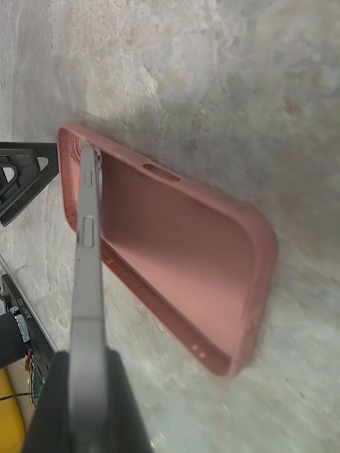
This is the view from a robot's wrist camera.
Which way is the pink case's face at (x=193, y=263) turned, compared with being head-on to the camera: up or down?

down

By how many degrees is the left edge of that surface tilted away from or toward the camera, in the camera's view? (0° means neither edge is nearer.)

49 degrees away

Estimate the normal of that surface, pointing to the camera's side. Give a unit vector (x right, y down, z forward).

[-0.75, 0.29, -0.60]

